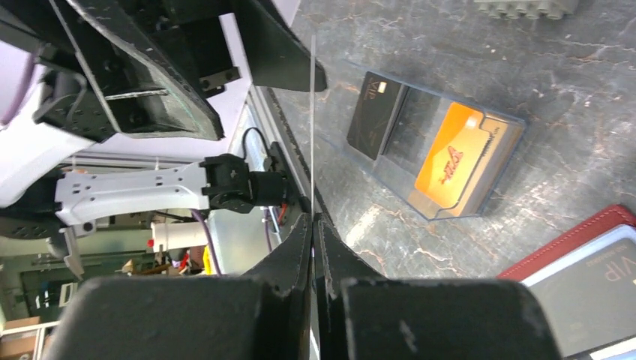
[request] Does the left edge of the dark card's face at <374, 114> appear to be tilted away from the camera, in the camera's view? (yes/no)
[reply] Yes
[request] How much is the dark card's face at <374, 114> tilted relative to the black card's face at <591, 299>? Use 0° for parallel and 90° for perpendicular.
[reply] 1°
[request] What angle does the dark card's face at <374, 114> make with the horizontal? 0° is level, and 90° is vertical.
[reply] 1°
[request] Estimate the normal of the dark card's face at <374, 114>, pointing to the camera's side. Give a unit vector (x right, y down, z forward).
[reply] [-0.84, -0.03, -0.54]
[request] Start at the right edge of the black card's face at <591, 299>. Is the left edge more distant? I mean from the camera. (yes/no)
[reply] Yes
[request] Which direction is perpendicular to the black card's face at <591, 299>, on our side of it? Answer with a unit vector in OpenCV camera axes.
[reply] [-0.84, -0.01, -0.54]
